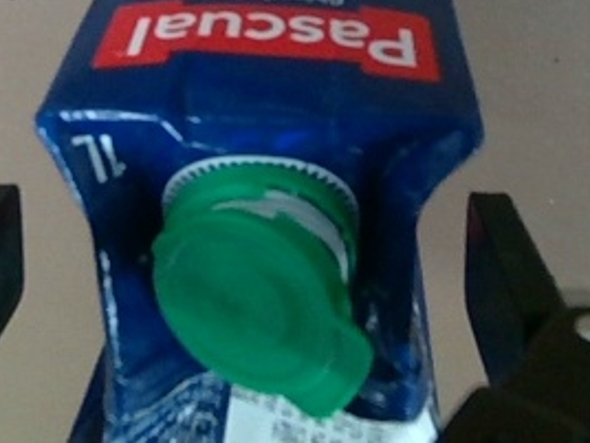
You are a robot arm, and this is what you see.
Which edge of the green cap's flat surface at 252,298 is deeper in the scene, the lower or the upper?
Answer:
The lower edge.
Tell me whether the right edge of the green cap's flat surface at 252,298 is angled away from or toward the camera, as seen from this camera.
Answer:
Toward the camera.
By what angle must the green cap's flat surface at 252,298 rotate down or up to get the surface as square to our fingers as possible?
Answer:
Turn it up by 4 degrees.
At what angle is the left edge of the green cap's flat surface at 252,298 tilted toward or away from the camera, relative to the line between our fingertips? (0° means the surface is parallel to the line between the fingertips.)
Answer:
Away from the camera by 6 degrees.
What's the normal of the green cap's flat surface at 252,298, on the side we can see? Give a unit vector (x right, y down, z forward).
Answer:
x=-0.11, y=0.48, z=-0.87
